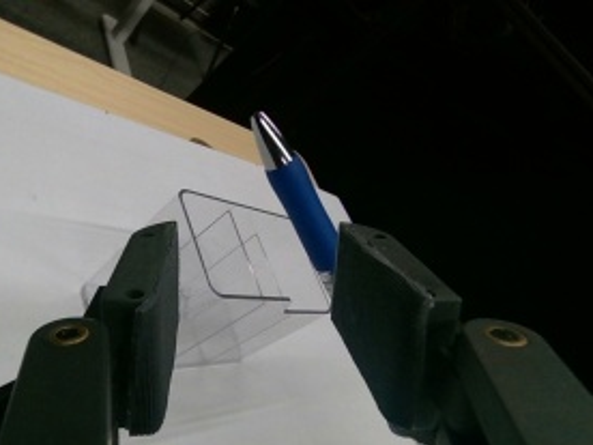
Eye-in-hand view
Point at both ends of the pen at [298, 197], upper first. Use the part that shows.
[258, 112] and [337, 281]
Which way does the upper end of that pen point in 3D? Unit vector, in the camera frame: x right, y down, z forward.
x=-0.40, y=-0.84, z=-0.36
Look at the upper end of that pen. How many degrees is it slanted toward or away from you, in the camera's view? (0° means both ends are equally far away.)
19° toward me
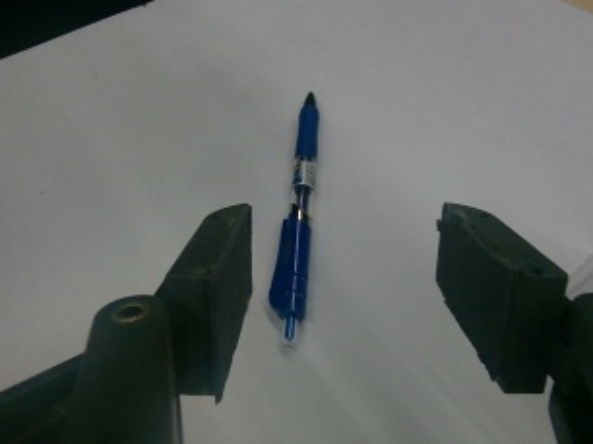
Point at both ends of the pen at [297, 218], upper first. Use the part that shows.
[313, 94] and [281, 343]
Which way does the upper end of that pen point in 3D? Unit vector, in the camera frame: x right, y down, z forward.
x=0.11, y=-0.84, z=0.54
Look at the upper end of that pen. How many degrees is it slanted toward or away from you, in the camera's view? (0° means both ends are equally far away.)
36° away from me
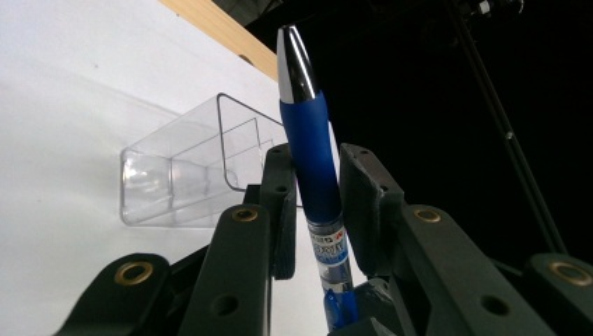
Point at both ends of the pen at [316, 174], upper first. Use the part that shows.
[286, 26] and [347, 328]
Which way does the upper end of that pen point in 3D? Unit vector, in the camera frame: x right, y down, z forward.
x=-0.20, y=-0.83, z=-0.52
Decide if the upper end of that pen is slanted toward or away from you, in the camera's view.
Toward me
